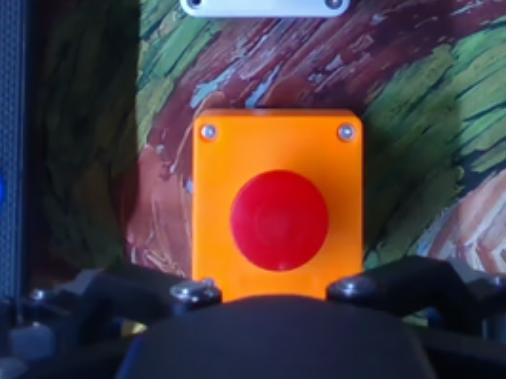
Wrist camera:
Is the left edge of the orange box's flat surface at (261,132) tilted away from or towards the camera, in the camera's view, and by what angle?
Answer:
away by 1°
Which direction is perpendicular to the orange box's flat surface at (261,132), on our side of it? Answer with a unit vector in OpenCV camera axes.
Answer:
x=-0.03, y=0.16, z=-0.99
